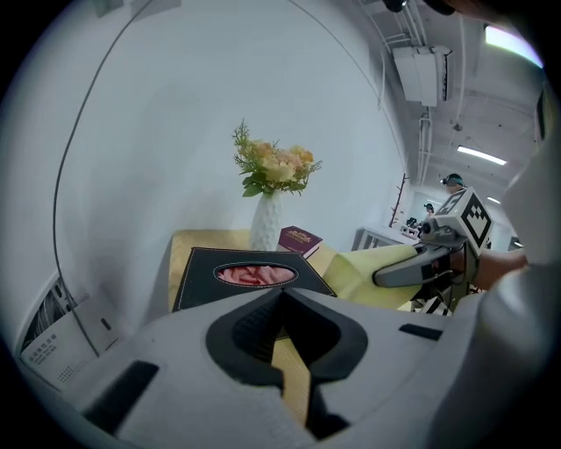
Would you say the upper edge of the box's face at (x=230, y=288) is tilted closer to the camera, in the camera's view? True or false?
False.
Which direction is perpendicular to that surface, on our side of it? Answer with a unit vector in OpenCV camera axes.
x=0.26, y=-0.91, z=-0.31
